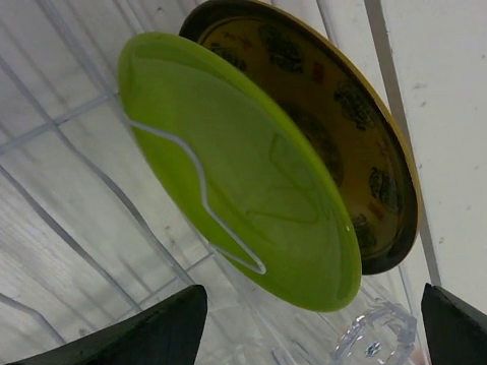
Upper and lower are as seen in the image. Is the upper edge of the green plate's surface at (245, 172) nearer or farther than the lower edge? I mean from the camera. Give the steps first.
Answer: Normal (right, down, forward): (-0.68, 0.56, -0.47)
Result: nearer
